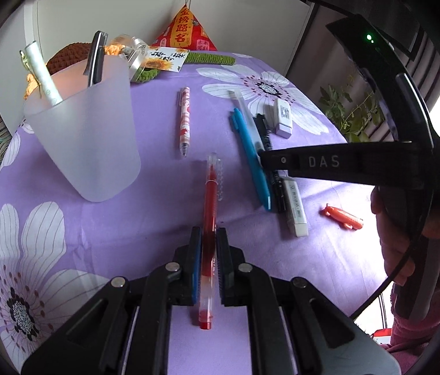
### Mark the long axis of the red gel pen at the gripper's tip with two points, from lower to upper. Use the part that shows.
(204,329) and (213,154)

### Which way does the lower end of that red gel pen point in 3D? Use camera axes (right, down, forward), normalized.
(-0.02, 0.87, -0.50)

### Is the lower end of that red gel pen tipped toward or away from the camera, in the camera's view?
Toward the camera

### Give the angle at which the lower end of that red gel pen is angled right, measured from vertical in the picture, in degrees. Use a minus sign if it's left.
-3

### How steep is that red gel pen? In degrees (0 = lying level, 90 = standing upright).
1 deg

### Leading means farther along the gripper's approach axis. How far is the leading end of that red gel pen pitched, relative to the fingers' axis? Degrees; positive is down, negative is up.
-45

